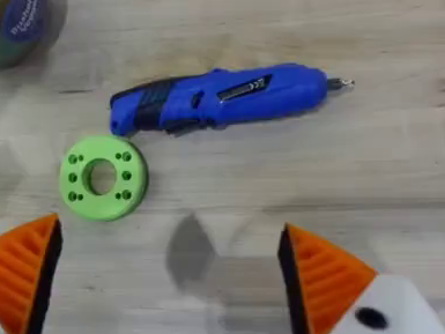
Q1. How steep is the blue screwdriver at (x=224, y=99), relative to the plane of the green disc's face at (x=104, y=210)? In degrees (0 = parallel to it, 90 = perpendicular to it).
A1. 2 degrees

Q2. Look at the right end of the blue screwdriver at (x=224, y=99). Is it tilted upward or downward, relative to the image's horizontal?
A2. up

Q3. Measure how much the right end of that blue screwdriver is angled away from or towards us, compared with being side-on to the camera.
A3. 4 degrees towards

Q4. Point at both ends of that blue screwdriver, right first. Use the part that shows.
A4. (x=353, y=81) and (x=108, y=115)

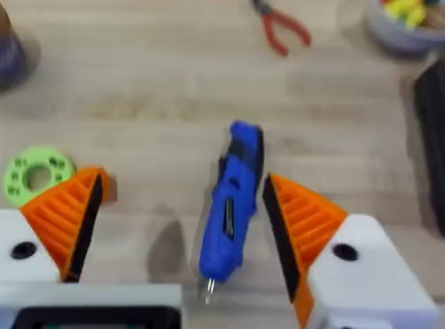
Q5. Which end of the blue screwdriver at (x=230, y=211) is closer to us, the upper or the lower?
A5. lower

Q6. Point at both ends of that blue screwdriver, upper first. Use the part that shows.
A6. (x=252, y=124) and (x=206, y=303)

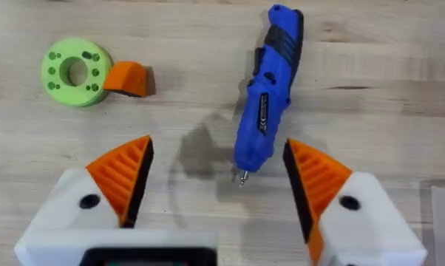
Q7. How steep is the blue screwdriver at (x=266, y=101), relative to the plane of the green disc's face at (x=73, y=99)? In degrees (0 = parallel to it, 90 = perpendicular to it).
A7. 3 degrees

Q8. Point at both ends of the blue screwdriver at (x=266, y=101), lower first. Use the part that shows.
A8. (x=241, y=186) and (x=295, y=7)

